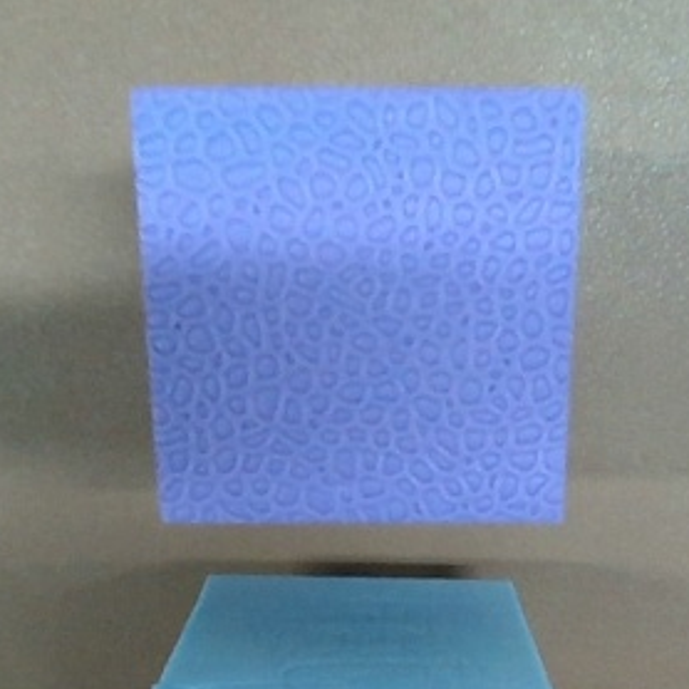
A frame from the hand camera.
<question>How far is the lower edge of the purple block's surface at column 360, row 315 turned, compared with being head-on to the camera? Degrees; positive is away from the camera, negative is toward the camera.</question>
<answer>7</answer>
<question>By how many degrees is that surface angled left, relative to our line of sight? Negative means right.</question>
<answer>2</answer>
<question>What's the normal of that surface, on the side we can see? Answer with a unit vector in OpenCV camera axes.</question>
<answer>(-0.05, 0.15, -0.99)</answer>
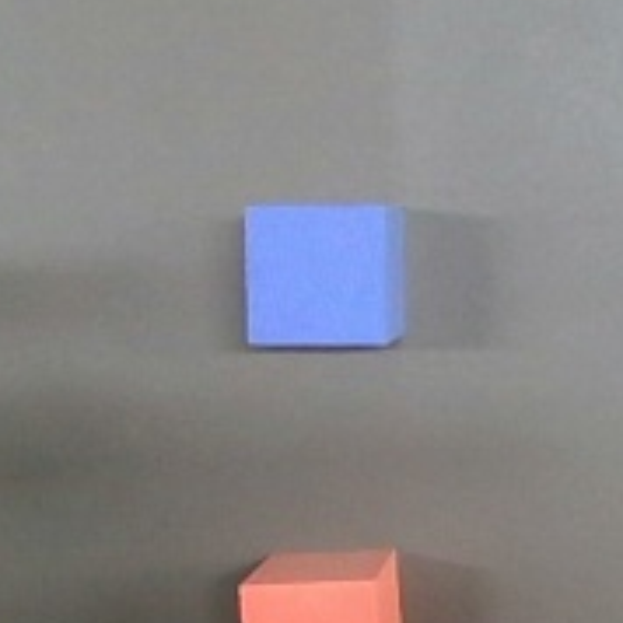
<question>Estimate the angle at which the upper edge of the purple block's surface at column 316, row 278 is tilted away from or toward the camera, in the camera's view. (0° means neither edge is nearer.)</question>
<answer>Toward by 5°</answer>
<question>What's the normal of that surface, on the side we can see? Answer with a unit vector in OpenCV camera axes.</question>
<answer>(-0.21, 0.11, -0.97)</answer>
